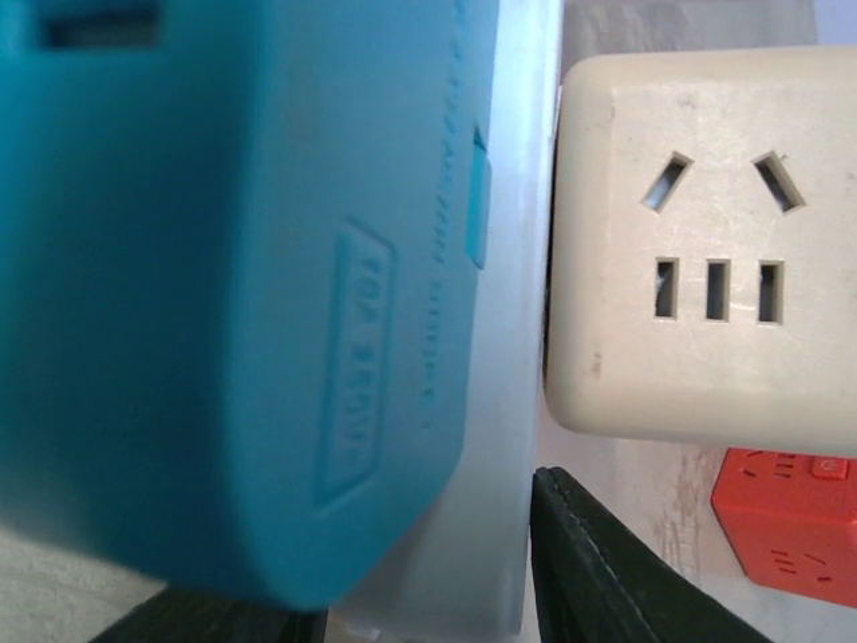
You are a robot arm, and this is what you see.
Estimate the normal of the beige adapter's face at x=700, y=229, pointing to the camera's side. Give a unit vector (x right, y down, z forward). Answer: (-0.20, -0.06, -0.98)
